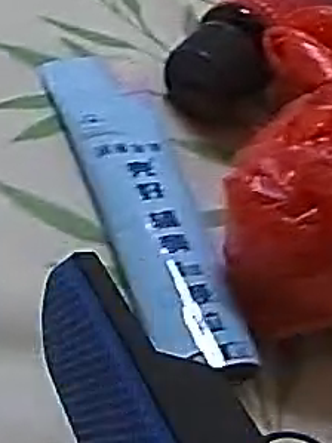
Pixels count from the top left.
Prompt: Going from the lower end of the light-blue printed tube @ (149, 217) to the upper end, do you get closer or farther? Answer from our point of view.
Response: farther

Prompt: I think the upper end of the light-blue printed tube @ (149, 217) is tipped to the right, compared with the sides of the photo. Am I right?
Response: no

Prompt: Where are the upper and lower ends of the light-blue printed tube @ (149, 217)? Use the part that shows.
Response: (72, 50) and (218, 386)

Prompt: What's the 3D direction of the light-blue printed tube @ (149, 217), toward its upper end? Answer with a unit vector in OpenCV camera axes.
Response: (-0.34, -0.73, 0.59)

